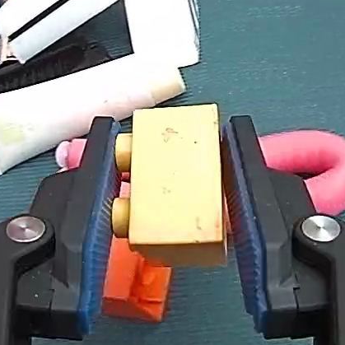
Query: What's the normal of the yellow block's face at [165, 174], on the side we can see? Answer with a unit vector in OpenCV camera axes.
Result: (-0.09, -0.40, -0.91)
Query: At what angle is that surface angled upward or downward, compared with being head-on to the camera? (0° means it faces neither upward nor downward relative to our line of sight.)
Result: 23° upward
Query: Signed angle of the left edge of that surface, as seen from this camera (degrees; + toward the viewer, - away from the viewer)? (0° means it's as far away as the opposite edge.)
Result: -7
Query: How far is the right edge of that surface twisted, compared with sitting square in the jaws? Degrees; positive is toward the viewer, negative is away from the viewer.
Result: 6
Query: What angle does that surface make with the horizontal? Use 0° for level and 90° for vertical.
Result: 12°
